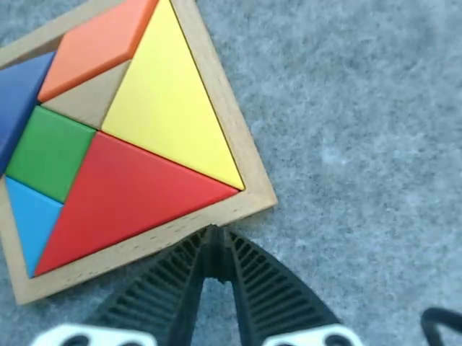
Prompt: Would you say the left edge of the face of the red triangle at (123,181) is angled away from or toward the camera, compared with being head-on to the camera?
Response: Away.

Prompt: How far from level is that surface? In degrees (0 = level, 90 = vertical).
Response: 3°.

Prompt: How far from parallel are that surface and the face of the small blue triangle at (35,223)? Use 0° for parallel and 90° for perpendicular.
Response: 5°.

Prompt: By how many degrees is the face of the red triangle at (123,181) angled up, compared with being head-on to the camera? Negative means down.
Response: 4

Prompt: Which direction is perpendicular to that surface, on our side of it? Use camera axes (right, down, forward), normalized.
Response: (-0.18, -0.08, -0.98)

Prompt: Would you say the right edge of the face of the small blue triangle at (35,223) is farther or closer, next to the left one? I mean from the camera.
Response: Closer.

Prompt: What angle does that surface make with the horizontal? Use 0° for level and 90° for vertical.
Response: 4°.

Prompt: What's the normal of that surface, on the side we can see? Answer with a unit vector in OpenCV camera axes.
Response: (-0.11, -0.14, -0.98)

